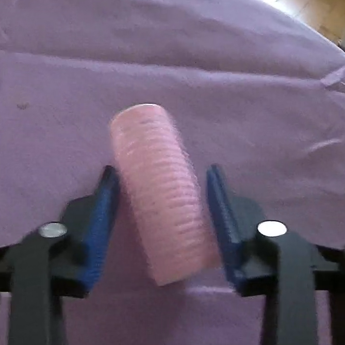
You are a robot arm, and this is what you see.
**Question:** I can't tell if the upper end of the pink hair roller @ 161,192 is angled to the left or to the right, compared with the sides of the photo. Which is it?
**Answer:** To the left

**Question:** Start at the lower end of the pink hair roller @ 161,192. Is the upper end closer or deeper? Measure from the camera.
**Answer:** Deeper

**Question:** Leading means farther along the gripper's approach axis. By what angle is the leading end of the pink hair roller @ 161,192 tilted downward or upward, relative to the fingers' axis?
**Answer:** Upward by 41°

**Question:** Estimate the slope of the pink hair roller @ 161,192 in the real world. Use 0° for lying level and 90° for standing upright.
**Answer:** 1°

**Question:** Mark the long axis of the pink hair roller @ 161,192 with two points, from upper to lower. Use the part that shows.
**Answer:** 133,106 and 190,277

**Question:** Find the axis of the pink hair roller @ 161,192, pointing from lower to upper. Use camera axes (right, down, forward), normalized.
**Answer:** x=-0.32, y=-0.90, z=0.30

